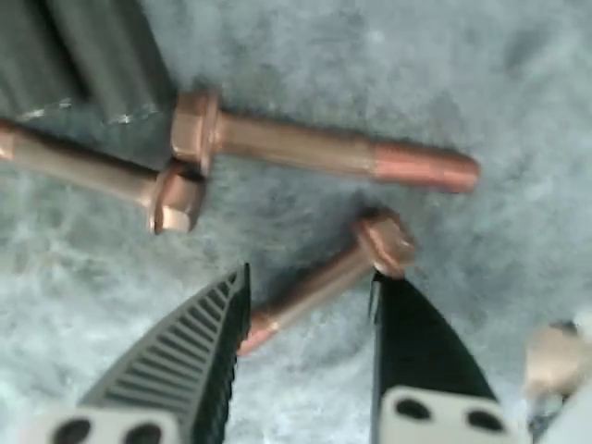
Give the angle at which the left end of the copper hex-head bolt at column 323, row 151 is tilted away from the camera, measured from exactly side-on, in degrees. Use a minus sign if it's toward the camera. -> -11
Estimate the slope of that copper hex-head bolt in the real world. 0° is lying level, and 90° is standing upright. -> 5°
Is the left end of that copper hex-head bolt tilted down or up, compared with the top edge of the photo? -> up
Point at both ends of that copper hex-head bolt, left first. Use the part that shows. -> column 172, row 126 and column 478, row 177
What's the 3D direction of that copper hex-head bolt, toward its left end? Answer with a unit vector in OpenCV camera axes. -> (-0.98, -0.14, -0.13)
